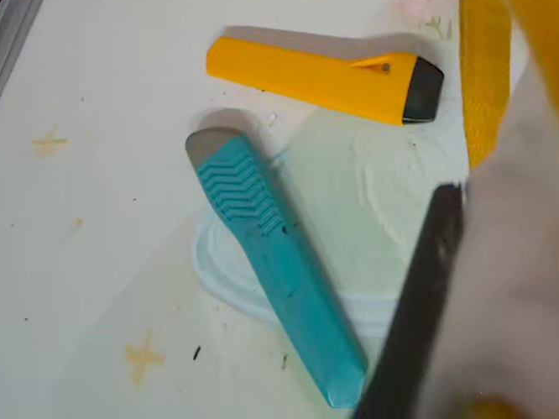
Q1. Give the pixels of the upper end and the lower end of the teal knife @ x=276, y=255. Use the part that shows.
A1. x=207, y=124 and x=355, y=404

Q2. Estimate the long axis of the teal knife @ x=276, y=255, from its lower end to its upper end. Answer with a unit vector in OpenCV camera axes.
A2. x=-0.54, y=-0.81, z=0.22

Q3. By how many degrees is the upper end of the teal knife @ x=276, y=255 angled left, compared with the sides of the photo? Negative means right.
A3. 28

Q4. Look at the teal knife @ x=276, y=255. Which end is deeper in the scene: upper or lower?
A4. Upper.

